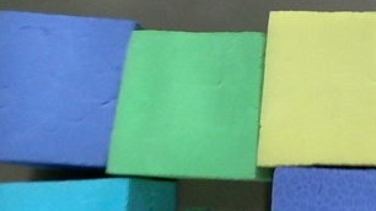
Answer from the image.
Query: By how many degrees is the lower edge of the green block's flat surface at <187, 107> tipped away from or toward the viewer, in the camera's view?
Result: 10 deg toward
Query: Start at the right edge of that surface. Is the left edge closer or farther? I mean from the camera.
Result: farther
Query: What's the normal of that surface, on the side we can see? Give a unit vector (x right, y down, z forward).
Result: (-0.41, -0.16, -0.90)
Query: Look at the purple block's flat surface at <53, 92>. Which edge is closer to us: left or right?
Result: right
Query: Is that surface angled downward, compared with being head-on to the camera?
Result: nope
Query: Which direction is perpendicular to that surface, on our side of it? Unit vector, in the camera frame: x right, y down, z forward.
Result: (-0.42, -0.16, -0.89)
